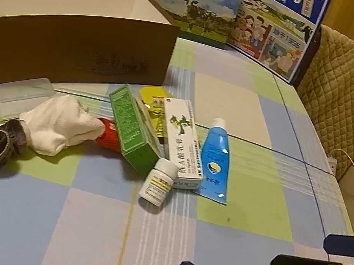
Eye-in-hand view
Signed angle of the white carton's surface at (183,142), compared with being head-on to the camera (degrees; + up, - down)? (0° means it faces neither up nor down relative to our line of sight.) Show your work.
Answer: Normal (right, down, forward): [0.23, -0.62, -0.75]
Result: 38
